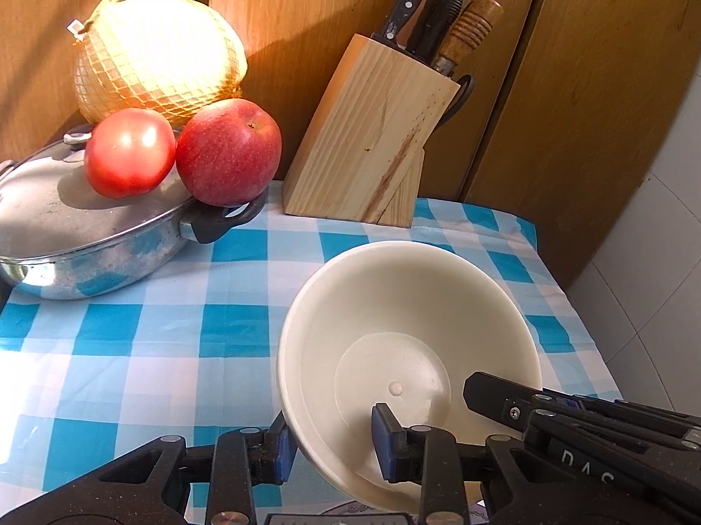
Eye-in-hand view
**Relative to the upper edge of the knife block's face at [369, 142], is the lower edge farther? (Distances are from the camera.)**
Yes

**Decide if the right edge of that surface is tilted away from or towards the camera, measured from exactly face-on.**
Away from the camera

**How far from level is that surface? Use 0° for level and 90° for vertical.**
89 degrees

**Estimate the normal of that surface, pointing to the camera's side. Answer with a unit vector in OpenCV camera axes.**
(0.15, 0.64, -0.76)

